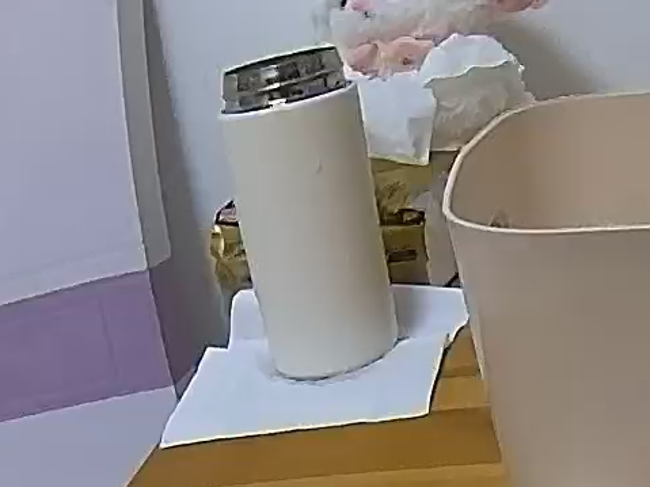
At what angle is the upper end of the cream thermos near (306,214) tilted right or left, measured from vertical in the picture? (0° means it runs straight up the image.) 11 degrees left
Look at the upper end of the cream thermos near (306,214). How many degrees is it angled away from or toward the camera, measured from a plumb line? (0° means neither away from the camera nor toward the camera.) 0 degrees
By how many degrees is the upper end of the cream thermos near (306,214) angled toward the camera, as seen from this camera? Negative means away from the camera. 15
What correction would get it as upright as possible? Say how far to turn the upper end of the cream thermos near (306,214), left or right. 0 degrees
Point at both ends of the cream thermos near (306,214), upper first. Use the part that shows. (278,53) and (340,376)
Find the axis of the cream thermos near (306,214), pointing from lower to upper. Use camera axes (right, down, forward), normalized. x=-0.20, y=-0.94, z=-0.28
